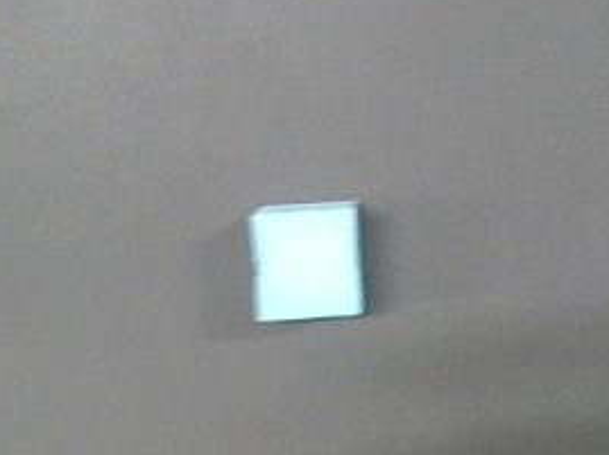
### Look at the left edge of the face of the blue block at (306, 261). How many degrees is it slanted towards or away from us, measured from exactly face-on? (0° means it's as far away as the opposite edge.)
Away from us by 6°

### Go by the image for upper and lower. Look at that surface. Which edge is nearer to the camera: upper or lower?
The upper edge

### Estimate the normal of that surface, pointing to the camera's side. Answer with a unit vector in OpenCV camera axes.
x=-0.11, y=0.13, z=-0.99

